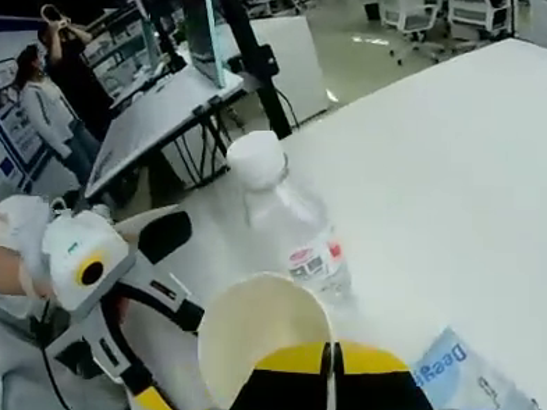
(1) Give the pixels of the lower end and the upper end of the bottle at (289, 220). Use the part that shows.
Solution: (340, 301) and (240, 137)
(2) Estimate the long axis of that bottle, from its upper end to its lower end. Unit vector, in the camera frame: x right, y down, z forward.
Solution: x=0.47, y=0.75, z=0.46
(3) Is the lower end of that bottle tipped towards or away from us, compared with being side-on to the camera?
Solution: away from us
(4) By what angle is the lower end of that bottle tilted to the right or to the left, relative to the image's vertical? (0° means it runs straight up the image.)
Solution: 32° to the right
